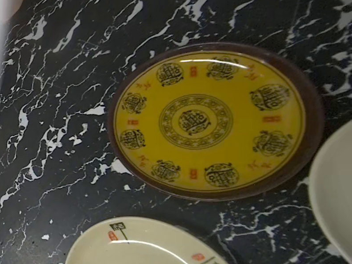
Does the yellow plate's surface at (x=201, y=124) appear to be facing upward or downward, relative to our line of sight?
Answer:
Up.
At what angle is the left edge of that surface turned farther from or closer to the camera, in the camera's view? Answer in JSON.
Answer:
{"direction": "farther", "degrees": 7}
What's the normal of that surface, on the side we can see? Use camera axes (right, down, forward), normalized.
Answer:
[-0.15, -0.26, -0.95]
